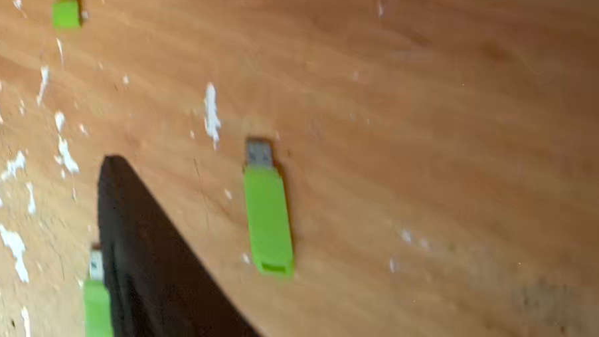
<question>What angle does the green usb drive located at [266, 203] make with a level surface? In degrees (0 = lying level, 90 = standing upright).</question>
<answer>3°</answer>
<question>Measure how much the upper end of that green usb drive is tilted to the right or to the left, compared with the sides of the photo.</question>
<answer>7° left</answer>
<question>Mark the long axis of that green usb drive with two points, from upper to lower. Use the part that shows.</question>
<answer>[257, 139] and [275, 275]</answer>
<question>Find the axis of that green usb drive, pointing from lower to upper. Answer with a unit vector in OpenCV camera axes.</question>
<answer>x=-0.04, y=-1.00, z=0.03</answer>
